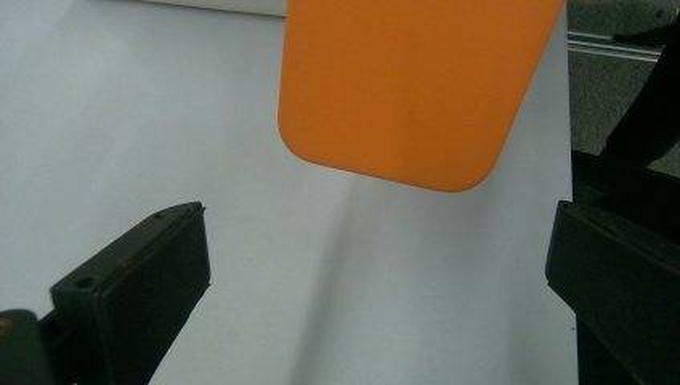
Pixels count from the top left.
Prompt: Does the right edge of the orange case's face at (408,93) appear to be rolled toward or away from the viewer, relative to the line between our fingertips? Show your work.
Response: Normal (right, down, forward): (-0.14, 0.43, -0.89)
Line between the fingertips: (1.00, 0.00, 0.00)
Result: Toward

